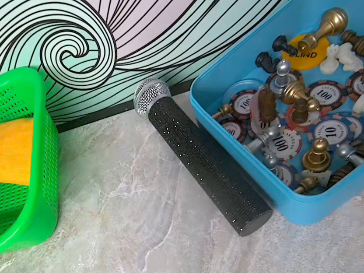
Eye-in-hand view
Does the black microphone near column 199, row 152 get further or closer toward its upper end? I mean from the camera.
Further
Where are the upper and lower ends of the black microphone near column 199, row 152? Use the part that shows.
column 138, row 84 and column 263, row 224
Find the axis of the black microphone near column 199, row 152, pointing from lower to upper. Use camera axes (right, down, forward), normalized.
[-0.59, -0.62, 0.52]
